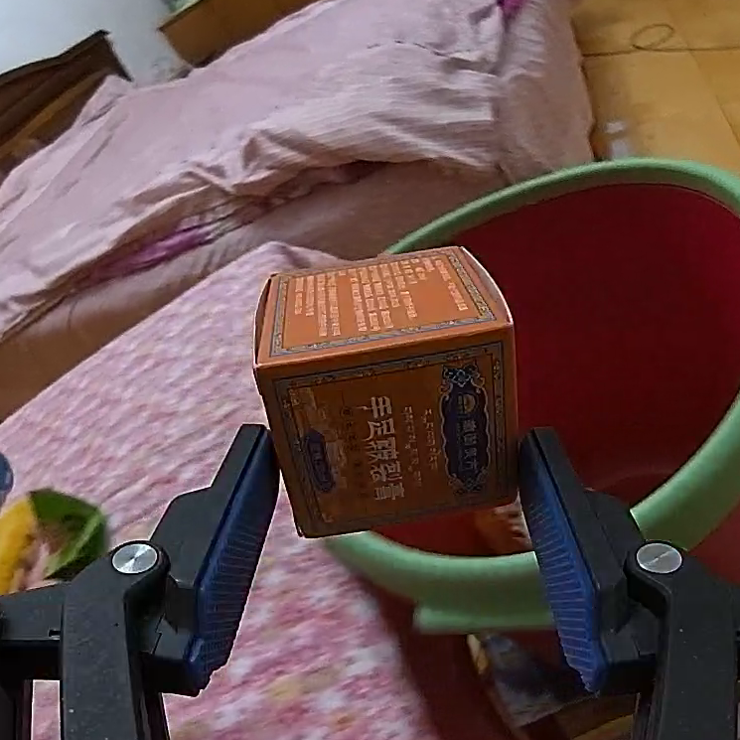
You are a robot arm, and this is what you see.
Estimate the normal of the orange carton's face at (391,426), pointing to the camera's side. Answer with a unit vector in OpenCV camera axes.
(0.08, 0.47, -0.88)

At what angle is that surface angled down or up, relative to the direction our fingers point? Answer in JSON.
{"direction": "down", "degrees": 5}

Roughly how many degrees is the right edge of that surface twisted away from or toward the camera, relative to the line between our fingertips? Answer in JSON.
{"direction": "away", "degrees": 7}

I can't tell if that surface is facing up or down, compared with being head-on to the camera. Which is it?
down

